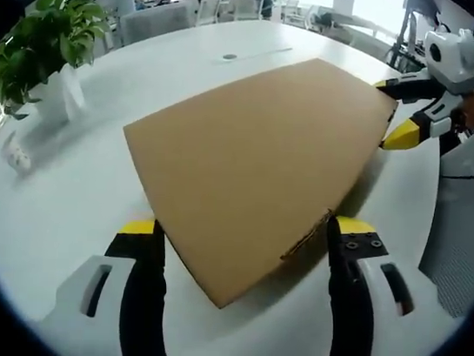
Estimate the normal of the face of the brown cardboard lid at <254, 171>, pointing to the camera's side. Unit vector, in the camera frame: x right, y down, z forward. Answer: [0.01, -0.54, -0.84]
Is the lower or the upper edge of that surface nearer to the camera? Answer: the lower edge
